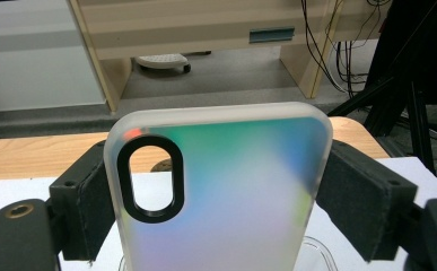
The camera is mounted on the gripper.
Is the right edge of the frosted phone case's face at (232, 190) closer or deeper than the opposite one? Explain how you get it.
Normal (right, down, forward): (0.21, 0.44, -0.87)
Result: deeper

